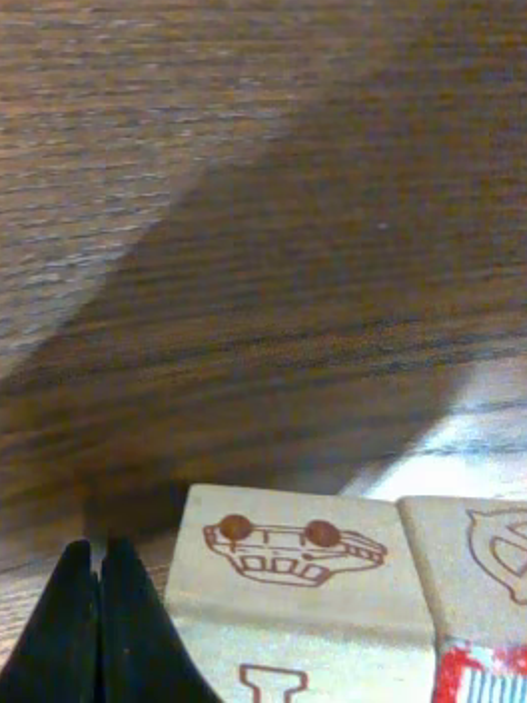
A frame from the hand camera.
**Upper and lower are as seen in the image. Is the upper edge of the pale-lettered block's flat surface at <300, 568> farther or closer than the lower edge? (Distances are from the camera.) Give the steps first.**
Normal (right, down, forward): x=0.05, y=-0.92, z=-0.39
Result: Farther

